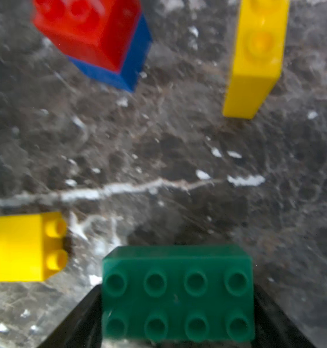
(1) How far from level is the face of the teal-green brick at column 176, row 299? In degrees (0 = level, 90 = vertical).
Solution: 5 deg
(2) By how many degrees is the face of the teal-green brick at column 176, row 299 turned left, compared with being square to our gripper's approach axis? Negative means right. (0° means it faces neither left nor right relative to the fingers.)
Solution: 3
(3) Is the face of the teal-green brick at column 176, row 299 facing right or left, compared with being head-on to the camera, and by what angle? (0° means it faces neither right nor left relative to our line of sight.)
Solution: left by 3 deg
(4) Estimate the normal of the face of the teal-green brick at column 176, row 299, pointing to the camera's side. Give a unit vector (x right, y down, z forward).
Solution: [-0.11, -0.06, -0.99]
